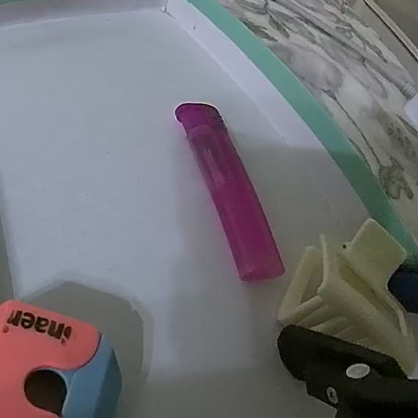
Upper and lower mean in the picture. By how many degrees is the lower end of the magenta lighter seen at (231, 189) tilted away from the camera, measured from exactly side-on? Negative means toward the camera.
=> -28
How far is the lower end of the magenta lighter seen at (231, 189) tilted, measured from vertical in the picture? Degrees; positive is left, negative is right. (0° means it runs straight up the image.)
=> -22
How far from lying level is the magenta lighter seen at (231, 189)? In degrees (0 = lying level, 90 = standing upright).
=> 2°.
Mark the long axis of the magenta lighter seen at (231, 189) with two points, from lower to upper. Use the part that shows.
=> (264, 281) and (190, 100)
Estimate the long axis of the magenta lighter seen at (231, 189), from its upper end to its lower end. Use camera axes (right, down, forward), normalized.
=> x=0.29, y=0.85, z=-0.43
